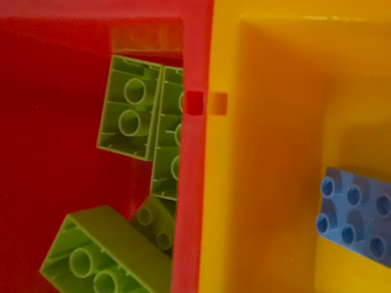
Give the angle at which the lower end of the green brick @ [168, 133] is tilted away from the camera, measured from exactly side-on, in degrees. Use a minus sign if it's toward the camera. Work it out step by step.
Ends: lower [163, 200]; upper [174, 67]
Axis, upper to lower (right, down, forward): [-0.07, 0.99, 0.09]
Result: 4
